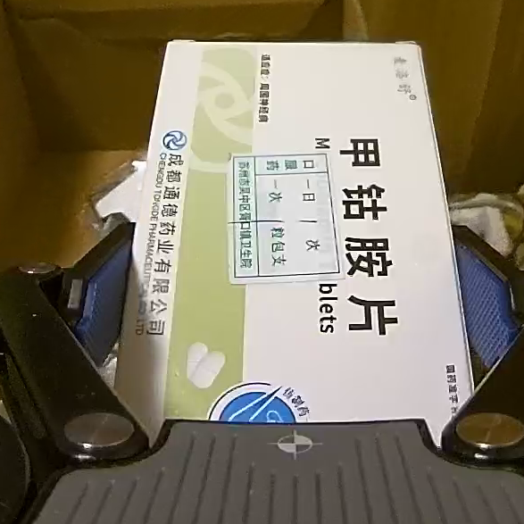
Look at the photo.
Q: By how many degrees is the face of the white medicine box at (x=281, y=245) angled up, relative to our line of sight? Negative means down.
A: 29
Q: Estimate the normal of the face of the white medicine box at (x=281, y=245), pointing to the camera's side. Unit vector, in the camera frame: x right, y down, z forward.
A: (-0.03, -0.47, -0.88)
